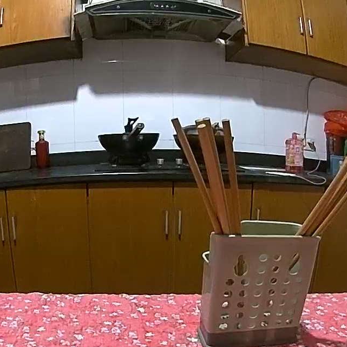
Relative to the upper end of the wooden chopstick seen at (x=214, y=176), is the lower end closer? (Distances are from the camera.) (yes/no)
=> No
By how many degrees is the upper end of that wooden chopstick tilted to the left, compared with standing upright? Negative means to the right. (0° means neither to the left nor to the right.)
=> 14
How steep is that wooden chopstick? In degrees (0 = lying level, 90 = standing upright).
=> 63 degrees
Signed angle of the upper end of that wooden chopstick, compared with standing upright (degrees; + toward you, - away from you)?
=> 24
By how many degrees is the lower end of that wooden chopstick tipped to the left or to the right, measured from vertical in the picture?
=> To the right by 12 degrees
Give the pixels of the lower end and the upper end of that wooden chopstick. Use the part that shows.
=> (x=225, y=234) and (x=202, y=119)
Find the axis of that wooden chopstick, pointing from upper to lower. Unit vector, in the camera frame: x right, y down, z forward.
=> (0.24, 0.87, 0.43)
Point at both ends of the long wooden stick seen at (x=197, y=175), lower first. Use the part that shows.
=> (x=218, y=232) and (x=173, y=118)
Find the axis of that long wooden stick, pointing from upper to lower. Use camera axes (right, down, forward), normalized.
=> (0.37, 0.90, 0.24)
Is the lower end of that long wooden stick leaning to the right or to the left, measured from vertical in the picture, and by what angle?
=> To the right by 21 degrees
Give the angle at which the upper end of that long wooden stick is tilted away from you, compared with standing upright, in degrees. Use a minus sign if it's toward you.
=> -13
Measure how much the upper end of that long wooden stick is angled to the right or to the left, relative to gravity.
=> To the left by 23 degrees
